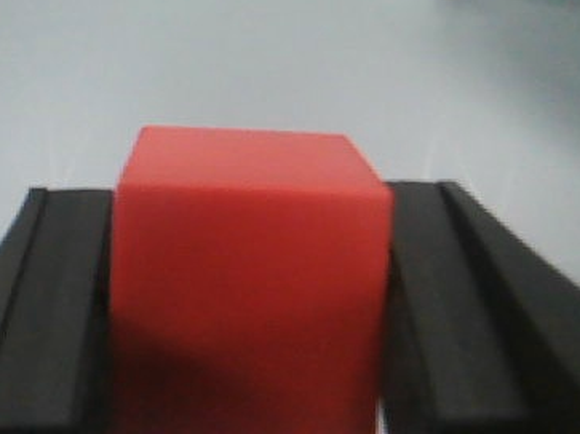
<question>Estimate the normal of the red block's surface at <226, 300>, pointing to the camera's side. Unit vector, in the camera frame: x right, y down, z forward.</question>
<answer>(0.17, 0.43, -0.88)</answer>
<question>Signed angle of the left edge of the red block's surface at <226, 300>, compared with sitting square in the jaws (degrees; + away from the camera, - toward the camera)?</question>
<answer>-6</answer>
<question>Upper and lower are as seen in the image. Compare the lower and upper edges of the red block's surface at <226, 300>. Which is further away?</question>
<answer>Lower</answer>
